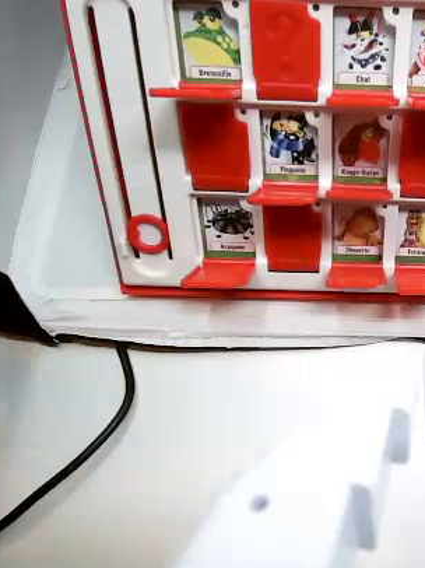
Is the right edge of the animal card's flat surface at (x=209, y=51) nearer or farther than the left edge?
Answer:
nearer
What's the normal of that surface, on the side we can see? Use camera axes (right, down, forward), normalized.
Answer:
x=-0.28, y=0.47, z=-0.84
